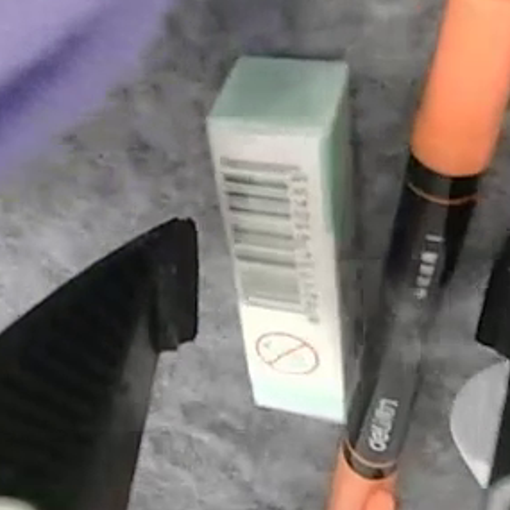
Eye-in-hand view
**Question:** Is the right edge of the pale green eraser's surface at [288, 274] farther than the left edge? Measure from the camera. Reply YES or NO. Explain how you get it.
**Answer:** Normal (right, down, forward): [-0.21, 0.68, -0.70]
Result: NO

